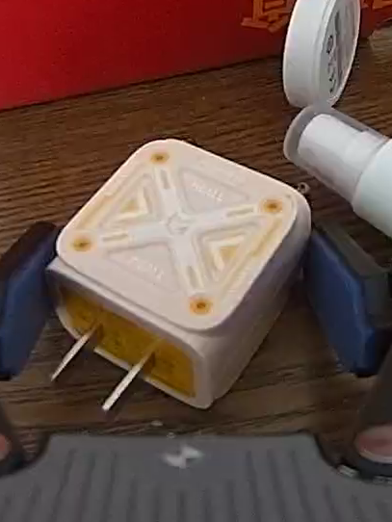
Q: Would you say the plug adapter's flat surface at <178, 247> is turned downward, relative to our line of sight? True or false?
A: false
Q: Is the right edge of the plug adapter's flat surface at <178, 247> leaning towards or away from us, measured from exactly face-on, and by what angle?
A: 6 deg towards
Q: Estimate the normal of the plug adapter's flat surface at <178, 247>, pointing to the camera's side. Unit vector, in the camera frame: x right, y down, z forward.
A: (-0.06, -0.58, -0.81)
